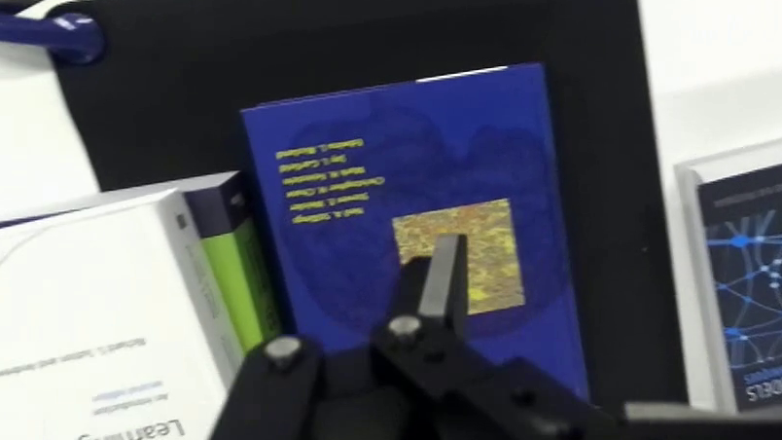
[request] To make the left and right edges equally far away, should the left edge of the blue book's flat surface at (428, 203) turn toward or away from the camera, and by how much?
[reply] 0°
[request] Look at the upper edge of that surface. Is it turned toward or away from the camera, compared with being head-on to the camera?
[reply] toward
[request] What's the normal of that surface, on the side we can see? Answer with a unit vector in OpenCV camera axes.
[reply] x=-0.06, y=0.29, z=-0.96
